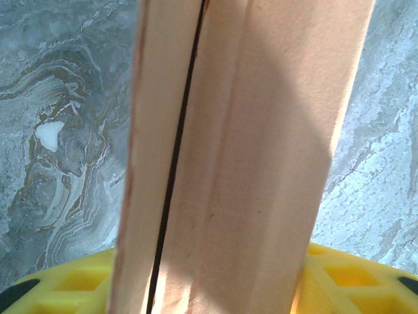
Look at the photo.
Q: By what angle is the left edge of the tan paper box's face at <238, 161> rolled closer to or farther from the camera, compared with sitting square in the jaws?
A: 7 deg farther.
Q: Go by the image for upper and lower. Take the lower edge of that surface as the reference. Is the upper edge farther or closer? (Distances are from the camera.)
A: Closer.
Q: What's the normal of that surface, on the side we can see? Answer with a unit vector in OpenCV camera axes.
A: x=-0.14, y=0.16, z=-0.98
